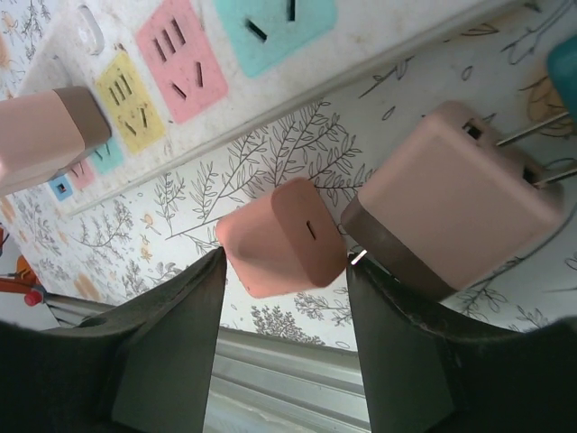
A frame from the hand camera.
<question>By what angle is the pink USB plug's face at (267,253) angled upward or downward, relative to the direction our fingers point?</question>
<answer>upward by 20 deg</answer>
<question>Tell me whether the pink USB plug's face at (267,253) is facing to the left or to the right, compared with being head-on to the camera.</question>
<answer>to the left</answer>
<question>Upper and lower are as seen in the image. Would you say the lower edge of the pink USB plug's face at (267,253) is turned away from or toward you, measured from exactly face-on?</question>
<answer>away from me</answer>
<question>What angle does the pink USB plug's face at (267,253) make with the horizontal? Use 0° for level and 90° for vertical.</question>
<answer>4 deg</answer>
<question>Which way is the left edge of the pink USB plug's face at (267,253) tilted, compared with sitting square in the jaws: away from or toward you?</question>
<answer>away from me</answer>
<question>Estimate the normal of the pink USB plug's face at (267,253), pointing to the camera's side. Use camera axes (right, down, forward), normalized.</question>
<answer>x=-0.54, y=0.42, z=-0.73</answer>
